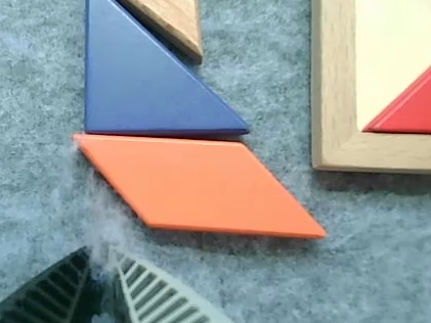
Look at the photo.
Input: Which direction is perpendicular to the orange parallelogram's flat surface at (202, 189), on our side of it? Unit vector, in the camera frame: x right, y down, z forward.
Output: [0.13, -0.17, -0.98]
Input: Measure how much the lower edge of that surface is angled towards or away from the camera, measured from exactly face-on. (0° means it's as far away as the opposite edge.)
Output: 6° towards
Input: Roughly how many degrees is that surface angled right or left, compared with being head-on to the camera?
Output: 6° right
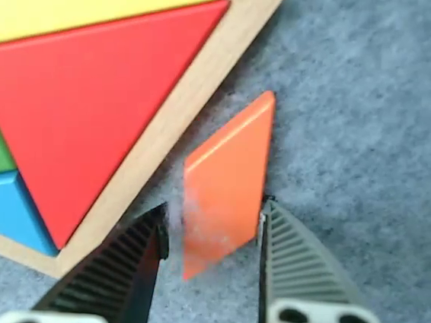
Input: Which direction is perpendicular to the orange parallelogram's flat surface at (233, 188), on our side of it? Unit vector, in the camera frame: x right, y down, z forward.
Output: [0.01, 0.43, -0.90]
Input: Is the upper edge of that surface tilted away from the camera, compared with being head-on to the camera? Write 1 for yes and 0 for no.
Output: 0
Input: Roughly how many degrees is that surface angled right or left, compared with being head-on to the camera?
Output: 3° right
